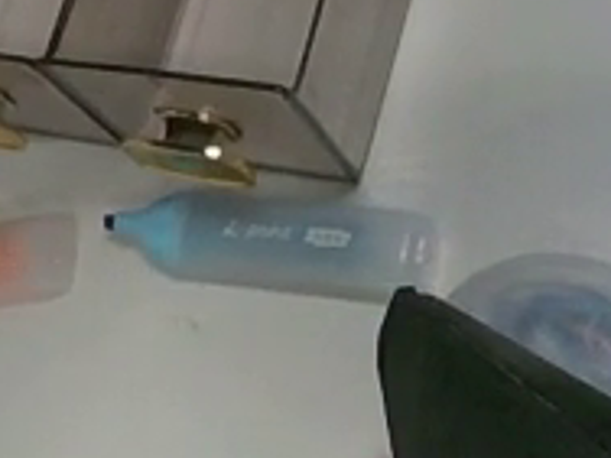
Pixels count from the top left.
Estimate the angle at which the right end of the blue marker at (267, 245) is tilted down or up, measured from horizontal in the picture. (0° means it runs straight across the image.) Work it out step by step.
Ends: right (436, 260); left (105, 230)
Result: down by 5 degrees

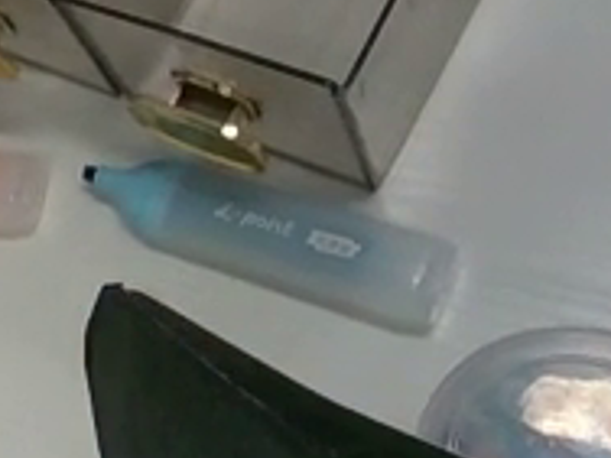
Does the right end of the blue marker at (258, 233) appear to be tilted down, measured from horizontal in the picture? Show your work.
Ends: right (448, 297); left (84, 174)
Result: yes

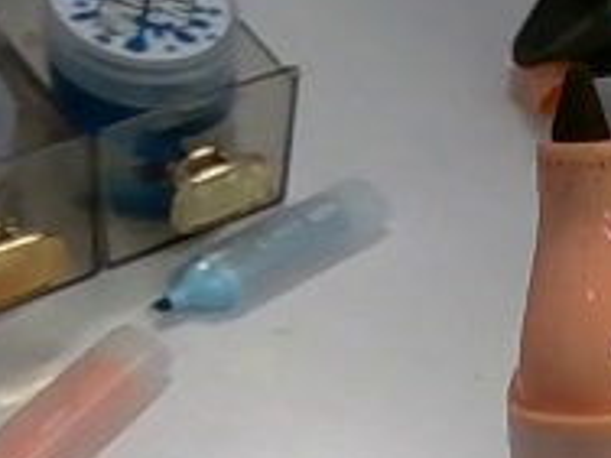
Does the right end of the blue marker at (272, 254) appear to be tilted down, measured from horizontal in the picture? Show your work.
Ends: right (384, 197); left (158, 313)
Result: no

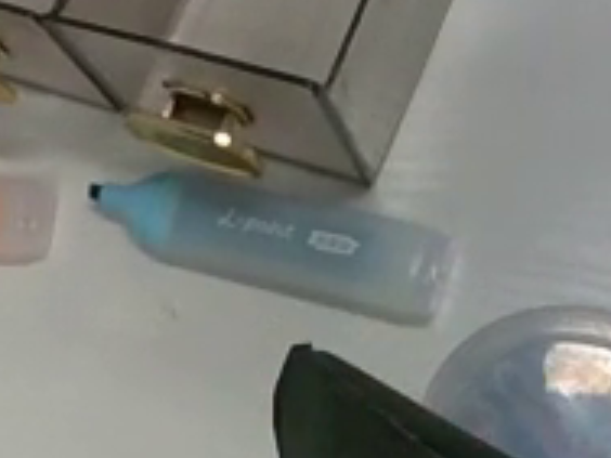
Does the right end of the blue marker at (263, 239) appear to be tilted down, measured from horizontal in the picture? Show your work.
Ends: right (447, 282); left (89, 199)
Result: yes

